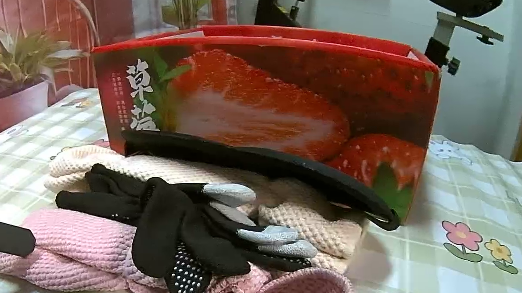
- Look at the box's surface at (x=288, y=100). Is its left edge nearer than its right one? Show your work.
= Normal (right, down, forward): (-0.36, 0.37, -0.86)
Result: No
